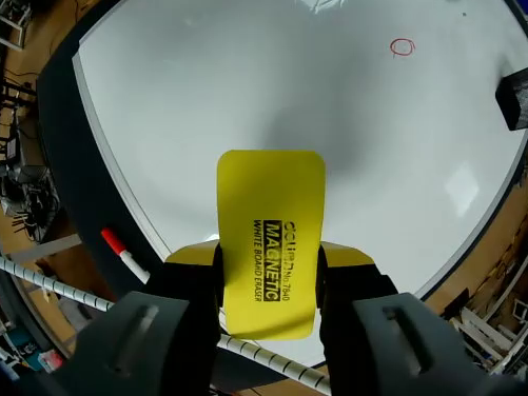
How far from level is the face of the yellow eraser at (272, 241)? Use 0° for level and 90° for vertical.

2 deg

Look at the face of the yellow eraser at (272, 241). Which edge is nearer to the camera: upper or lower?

the upper edge

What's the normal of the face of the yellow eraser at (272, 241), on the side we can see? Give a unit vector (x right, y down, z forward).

(-0.03, 0.14, -0.99)

